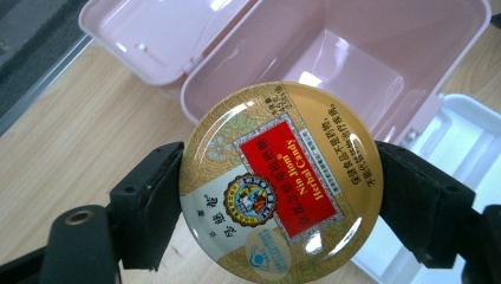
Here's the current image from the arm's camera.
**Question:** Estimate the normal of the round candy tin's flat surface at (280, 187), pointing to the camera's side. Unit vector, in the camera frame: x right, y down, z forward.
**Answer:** x=-0.04, y=-0.01, z=-1.00

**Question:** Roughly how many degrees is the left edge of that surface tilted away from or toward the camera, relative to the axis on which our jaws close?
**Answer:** Away from the camera by 2°

